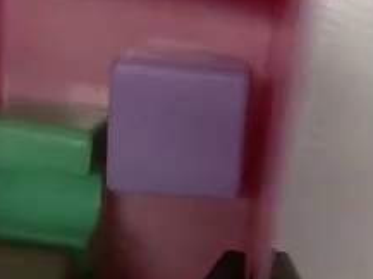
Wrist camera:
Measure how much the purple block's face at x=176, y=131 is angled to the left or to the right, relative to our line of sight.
To the left by 5°.
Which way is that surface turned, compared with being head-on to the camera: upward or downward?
Downward.
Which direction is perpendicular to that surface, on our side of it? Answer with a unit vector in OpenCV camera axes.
(-0.07, 0.22, -0.97)
